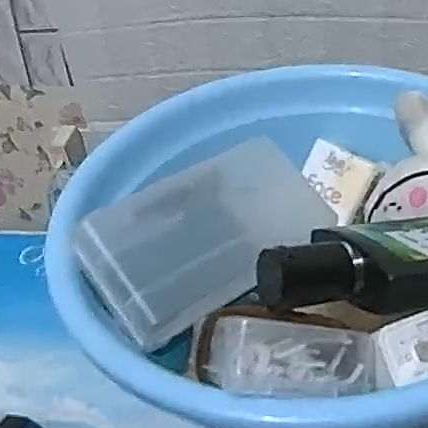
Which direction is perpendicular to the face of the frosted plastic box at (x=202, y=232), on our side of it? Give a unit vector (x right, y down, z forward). x=0.13, y=-0.62, z=-0.78
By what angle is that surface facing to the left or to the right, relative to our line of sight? 8 degrees to the right
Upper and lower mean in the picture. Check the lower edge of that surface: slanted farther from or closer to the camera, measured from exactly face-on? closer to the camera
